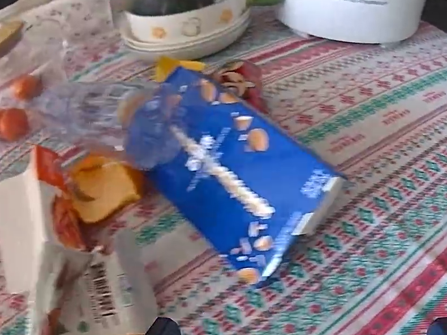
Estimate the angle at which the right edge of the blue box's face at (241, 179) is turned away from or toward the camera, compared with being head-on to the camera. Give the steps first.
Normal (right, down, forward): x=-0.60, y=-0.16, z=-0.79
Result: toward the camera by 34 deg
